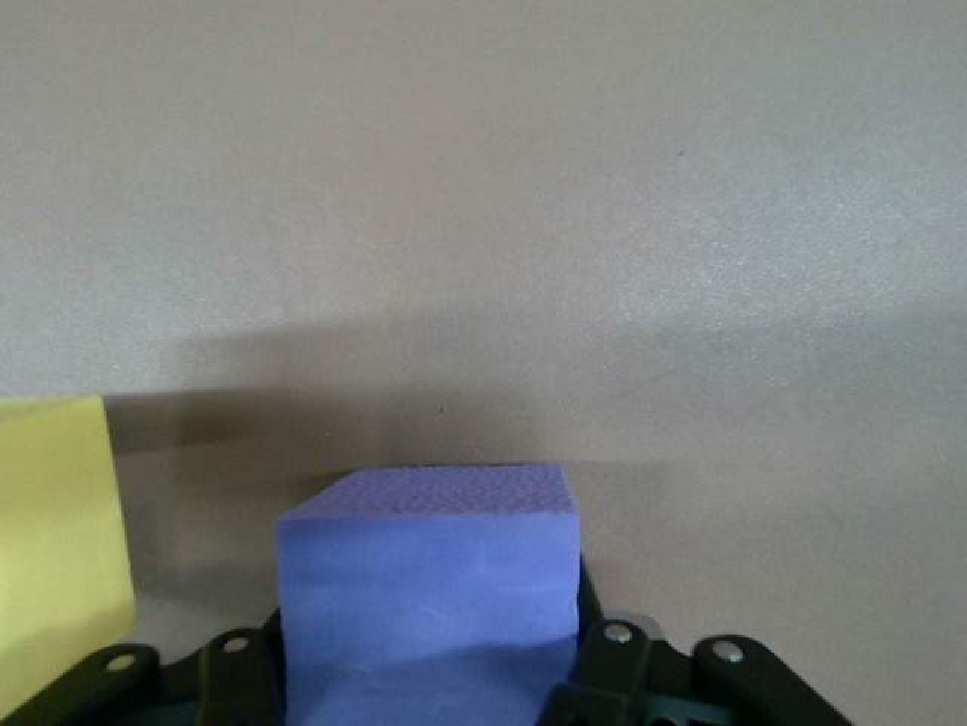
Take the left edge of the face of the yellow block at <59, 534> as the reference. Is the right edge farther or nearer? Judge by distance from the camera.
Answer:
farther
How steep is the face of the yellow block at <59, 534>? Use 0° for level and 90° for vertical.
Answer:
83 deg
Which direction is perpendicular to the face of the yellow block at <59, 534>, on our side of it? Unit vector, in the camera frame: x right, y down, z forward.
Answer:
x=0.97, y=-0.15, z=-0.19
